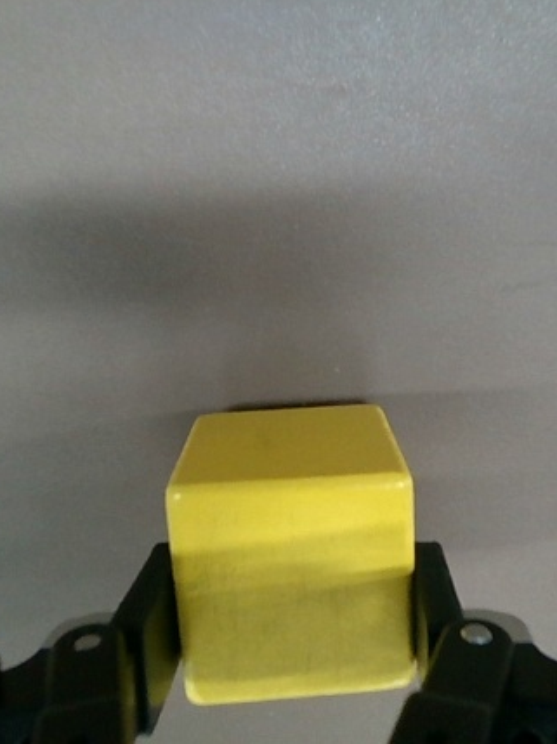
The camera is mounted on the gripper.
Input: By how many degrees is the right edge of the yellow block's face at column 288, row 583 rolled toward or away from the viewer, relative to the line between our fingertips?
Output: 1 deg away from the viewer.
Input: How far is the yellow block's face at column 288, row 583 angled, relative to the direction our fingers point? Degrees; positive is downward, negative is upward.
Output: 0
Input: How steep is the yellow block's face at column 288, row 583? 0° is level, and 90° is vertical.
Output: 9 deg.
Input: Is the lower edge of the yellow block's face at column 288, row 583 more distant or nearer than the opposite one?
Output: More distant.
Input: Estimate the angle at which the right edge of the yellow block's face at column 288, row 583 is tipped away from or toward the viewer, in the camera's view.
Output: 3 deg toward the viewer.
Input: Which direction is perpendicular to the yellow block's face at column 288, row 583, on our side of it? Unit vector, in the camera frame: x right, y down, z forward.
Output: x=-0.07, y=0.17, z=-0.98
